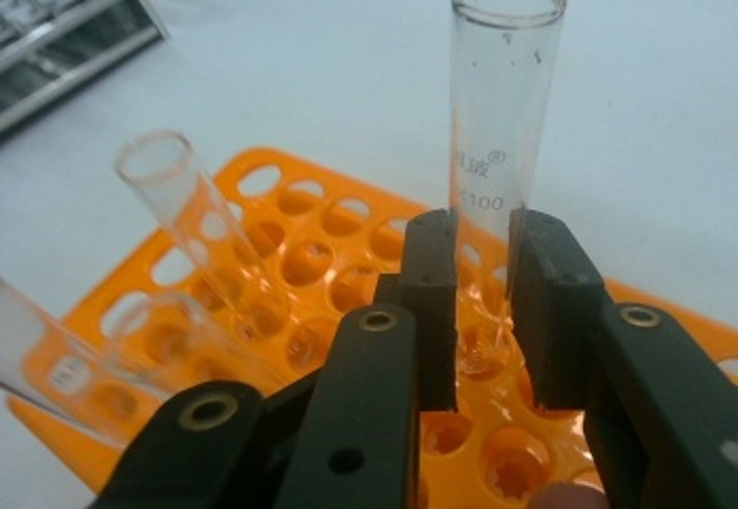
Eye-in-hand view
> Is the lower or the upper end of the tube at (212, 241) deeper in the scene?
Lower.
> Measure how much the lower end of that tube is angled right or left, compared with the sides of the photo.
36° right.
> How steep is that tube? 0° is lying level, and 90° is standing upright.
85°.
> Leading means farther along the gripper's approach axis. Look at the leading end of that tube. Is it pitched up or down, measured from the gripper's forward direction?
Down.
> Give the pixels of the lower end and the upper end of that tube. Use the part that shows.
(278, 331) and (138, 138)
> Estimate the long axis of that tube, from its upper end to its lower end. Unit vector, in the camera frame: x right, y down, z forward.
x=0.16, y=0.58, z=0.80
